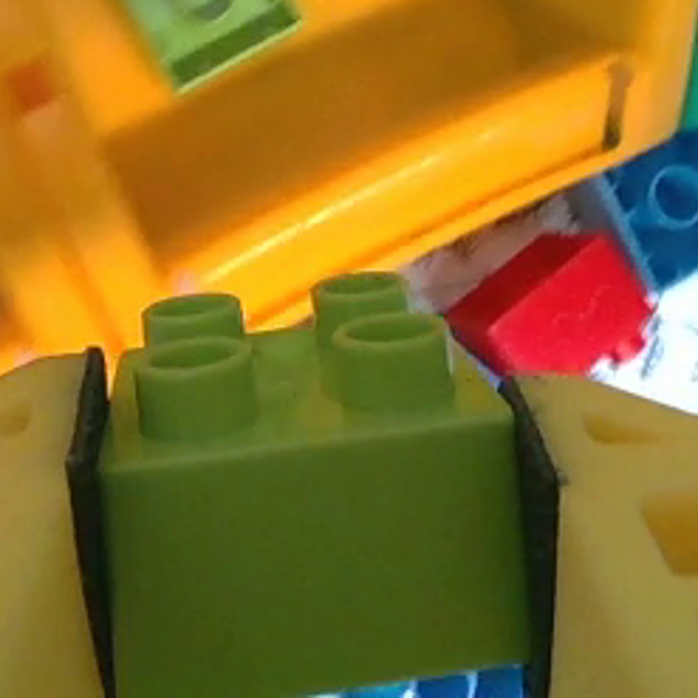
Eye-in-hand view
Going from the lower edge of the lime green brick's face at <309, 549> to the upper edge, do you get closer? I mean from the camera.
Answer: Yep.
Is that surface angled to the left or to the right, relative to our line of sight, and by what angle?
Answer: Right by 7 deg.
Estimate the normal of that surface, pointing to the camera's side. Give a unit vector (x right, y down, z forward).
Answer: (0.14, 0.31, -0.94)
